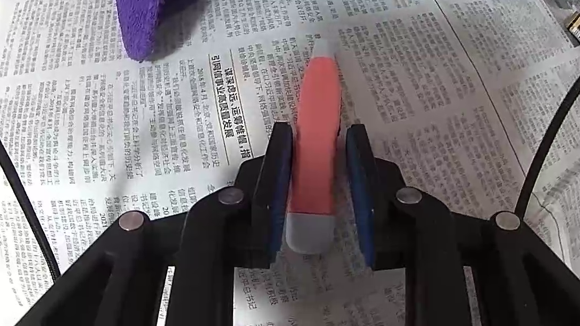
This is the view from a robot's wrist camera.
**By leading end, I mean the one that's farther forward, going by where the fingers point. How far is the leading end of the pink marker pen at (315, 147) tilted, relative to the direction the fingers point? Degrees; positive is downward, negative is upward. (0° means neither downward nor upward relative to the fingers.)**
-43

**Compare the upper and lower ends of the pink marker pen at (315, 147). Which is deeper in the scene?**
upper

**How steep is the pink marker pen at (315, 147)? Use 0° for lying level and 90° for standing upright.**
1 degree

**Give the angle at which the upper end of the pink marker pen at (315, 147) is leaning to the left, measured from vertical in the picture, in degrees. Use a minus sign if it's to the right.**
-4

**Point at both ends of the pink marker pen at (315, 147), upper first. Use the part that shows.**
(323, 39) and (307, 254)

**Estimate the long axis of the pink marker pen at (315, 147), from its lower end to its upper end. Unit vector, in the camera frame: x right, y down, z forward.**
x=0.10, y=-0.97, z=0.20

